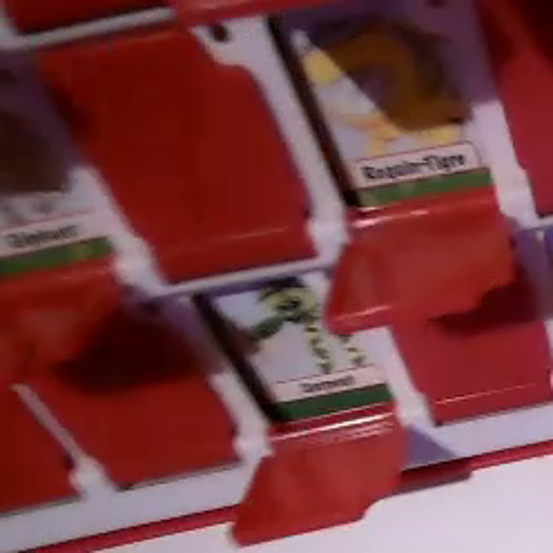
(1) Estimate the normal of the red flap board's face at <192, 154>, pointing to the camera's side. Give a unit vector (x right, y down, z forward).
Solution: [-0.17, 0.44, -0.88]
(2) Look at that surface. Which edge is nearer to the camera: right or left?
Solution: The right edge.
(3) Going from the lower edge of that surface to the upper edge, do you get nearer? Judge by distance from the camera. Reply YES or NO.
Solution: YES
